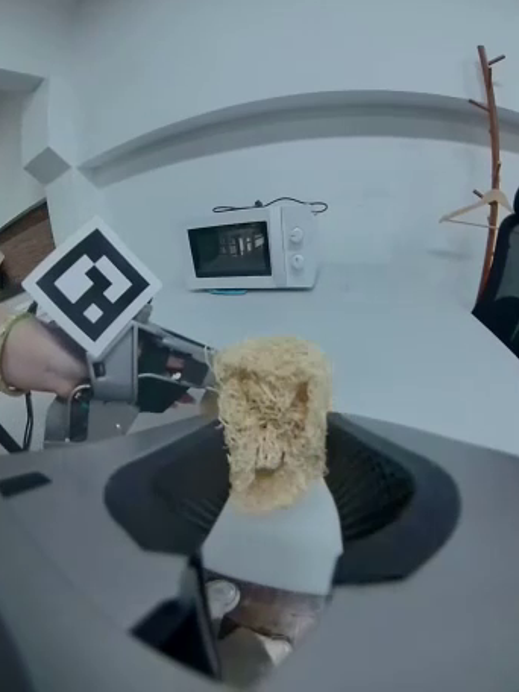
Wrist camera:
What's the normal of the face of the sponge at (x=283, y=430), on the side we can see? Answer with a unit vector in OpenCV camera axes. [-0.10, 0.06, -0.99]
